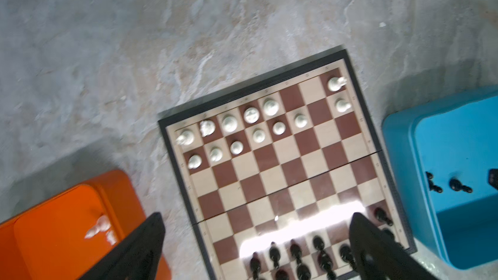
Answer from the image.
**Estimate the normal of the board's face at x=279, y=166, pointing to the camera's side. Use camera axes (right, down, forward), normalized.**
[-0.03, 0.12, -0.99]

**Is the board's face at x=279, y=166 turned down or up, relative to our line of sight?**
down

